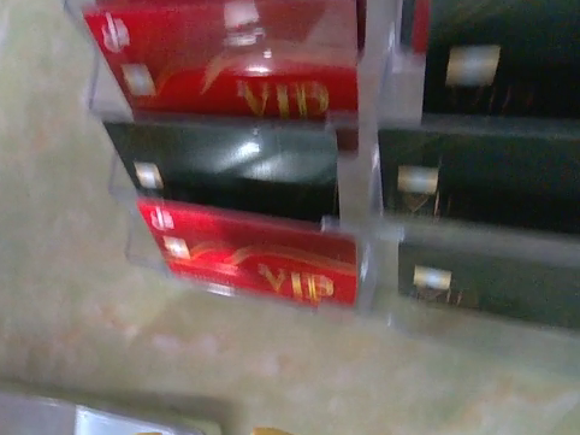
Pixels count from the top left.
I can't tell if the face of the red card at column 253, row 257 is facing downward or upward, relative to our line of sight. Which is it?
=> Down
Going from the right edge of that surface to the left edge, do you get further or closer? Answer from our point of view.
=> Further
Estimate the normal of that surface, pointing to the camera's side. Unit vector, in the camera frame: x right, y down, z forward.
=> (-0.31, 0.72, -0.63)
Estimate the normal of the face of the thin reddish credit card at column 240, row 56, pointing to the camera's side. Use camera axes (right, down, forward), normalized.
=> (-0.29, 0.72, -0.63)
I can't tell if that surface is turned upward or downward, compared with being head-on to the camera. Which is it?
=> Down
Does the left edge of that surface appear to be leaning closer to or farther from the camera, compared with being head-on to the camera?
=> Farther
